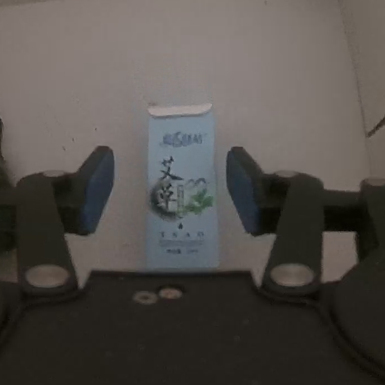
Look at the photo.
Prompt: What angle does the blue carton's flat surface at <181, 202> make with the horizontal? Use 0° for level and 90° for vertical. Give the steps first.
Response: Normal (right, down, forward): (-0.01, -0.23, -0.97)
Up: (-0.04, -0.14, -0.99)
Result: 5°

